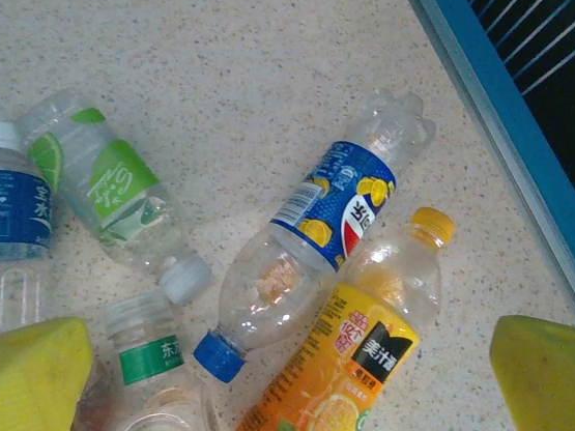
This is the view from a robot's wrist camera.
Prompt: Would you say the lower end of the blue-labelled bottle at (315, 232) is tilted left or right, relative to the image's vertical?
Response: Left

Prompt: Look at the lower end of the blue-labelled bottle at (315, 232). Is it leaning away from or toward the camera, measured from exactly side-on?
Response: Toward

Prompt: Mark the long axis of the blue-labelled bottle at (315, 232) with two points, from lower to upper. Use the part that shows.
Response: (208, 369) and (419, 98)

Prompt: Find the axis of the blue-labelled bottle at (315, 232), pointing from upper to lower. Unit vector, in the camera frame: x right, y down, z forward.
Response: [-0.62, 0.76, -0.19]

